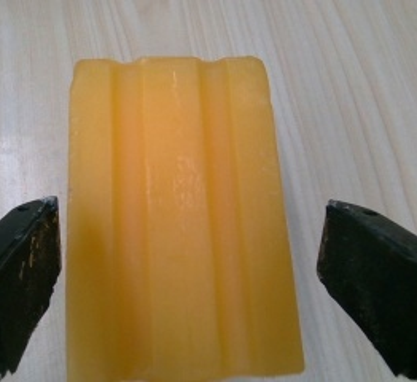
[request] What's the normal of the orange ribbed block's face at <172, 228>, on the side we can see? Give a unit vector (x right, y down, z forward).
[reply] (0.14, -0.24, -0.96)
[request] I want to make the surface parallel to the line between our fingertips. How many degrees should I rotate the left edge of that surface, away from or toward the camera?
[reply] turn it 1° toward the camera
